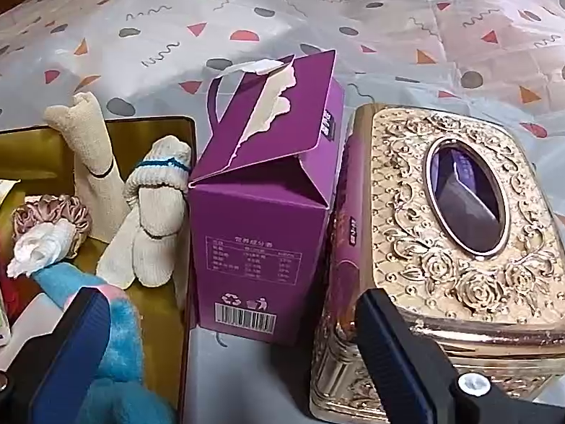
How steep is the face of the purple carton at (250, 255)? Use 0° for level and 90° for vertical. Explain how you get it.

Normal (right, down, forward): x=-0.13, y=0.68, z=-0.72
Up: x=0.05, y=-0.70, z=-0.71
Result: 88 deg

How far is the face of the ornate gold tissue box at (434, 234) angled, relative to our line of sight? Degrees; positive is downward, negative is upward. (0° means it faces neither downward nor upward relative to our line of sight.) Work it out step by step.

Normal (right, down, forward): x=0.06, y=-0.70, z=-0.71
Result: -44

